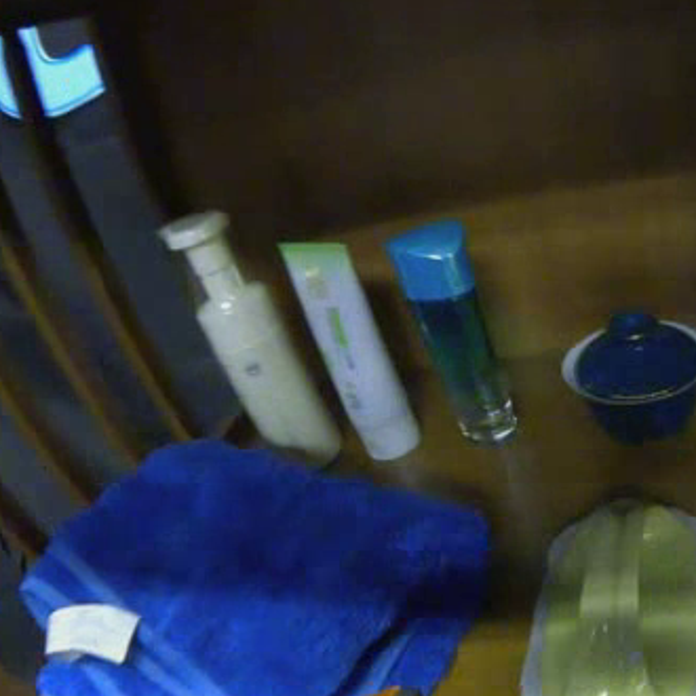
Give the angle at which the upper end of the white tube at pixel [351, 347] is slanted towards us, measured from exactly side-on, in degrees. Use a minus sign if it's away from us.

19

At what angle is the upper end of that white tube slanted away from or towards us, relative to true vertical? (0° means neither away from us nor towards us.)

away by 7°

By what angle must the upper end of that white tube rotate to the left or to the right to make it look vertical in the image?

turn it right by 22°

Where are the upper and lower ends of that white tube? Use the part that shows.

[308, 235] and [399, 456]

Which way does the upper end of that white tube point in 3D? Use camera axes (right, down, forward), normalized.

(-0.33, -0.89, -0.31)

